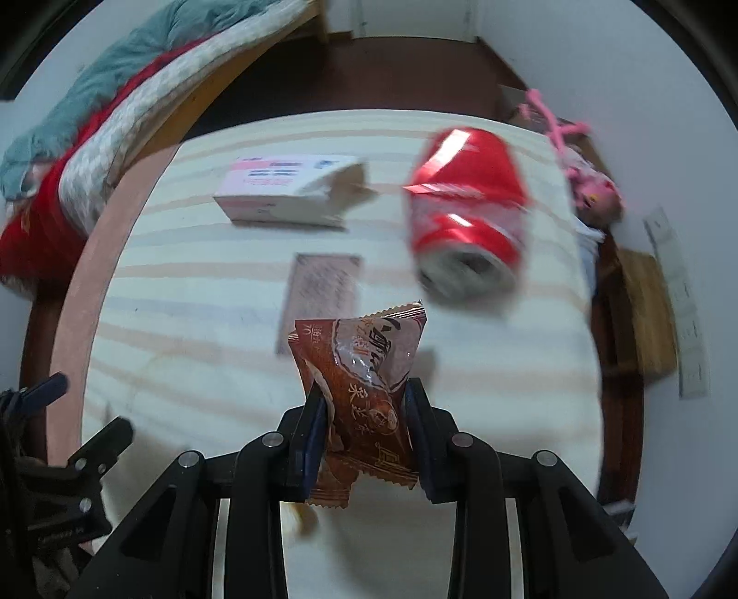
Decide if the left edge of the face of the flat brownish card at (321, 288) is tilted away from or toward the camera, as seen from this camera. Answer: Away from the camera
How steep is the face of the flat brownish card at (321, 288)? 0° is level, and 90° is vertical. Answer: 0 degrees
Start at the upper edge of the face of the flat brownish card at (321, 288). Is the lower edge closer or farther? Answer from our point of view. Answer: Closer
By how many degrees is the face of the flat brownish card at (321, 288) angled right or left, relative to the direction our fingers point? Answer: 6 degrees left
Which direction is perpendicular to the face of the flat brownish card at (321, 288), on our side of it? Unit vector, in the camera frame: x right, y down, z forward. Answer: (-0.07, -0.38, -0.92)
